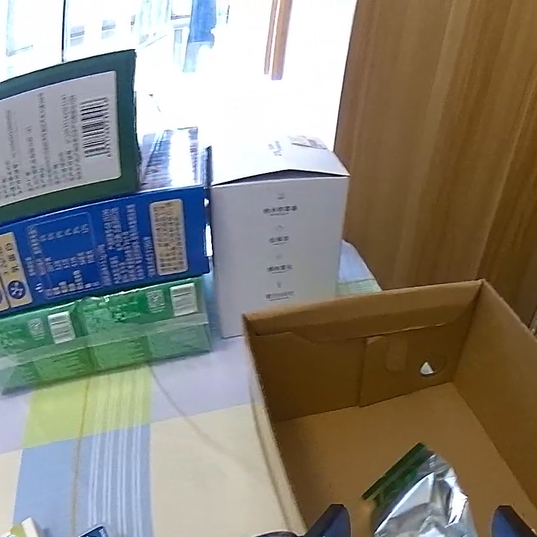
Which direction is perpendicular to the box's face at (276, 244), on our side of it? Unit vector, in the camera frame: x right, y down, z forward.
(0.19, 0.51, -0.84)
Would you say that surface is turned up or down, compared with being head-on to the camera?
down
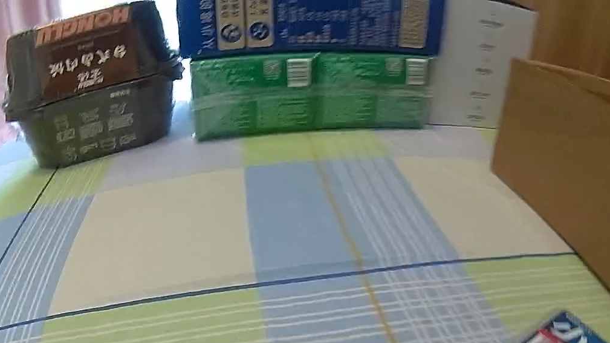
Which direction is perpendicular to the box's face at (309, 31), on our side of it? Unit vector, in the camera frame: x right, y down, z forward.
(0.18, 0.41, -0.89)
